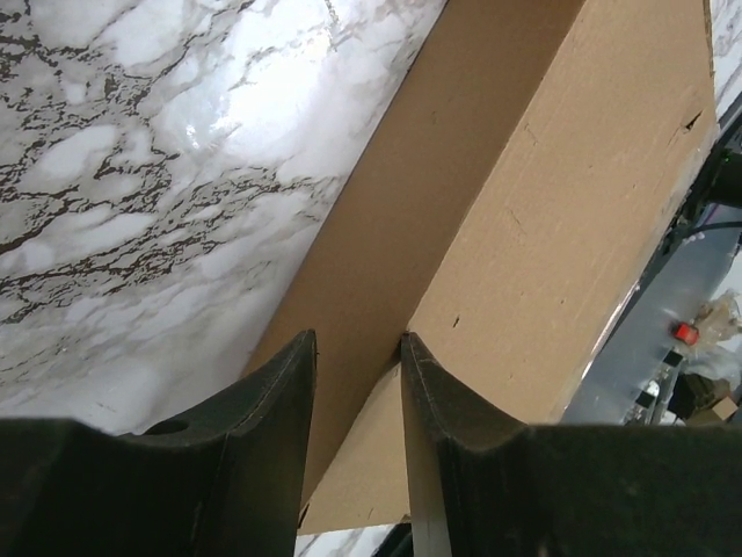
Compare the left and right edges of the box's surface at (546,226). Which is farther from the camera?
Right.
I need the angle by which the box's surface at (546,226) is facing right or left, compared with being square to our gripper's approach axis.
Right by 42 degrees.
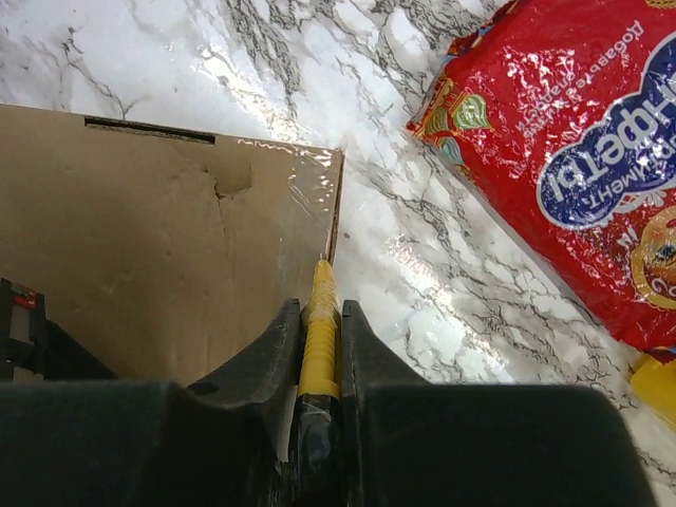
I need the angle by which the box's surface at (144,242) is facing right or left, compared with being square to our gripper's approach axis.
Left by 2 degrees.
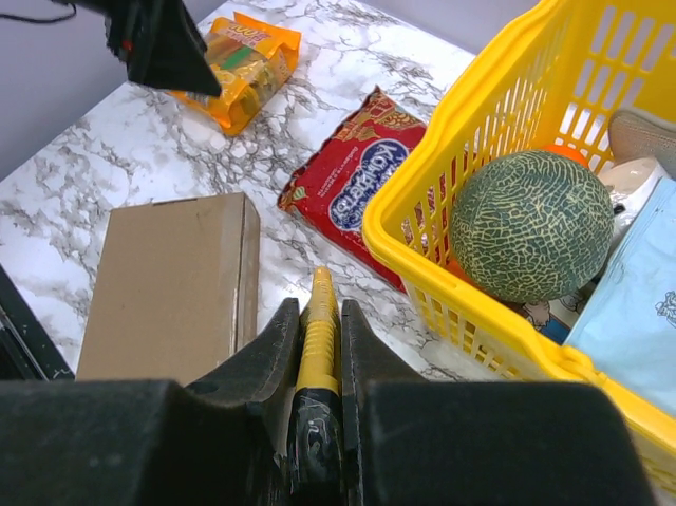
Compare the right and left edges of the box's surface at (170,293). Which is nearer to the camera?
Right.
